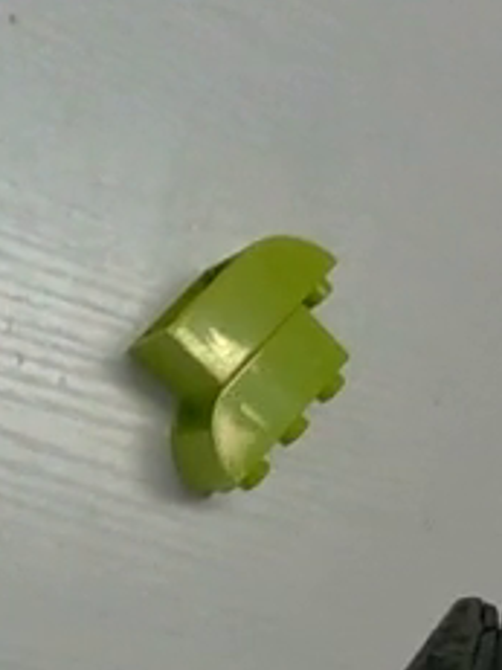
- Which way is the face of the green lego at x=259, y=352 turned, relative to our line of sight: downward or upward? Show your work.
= Normal (right, down, forward): [0.36, -0.15, -0.92]
Result: upward
